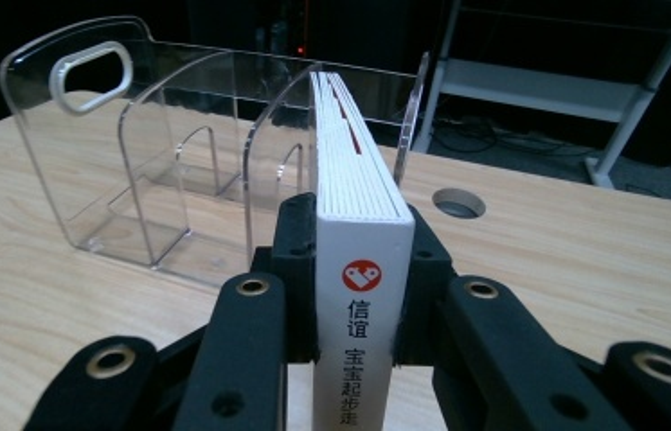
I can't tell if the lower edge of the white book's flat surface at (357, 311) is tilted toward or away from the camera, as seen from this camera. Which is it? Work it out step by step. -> Normal (right, down, forward): (0.06, 0.44, -0.90)
Result: Away from the camera.
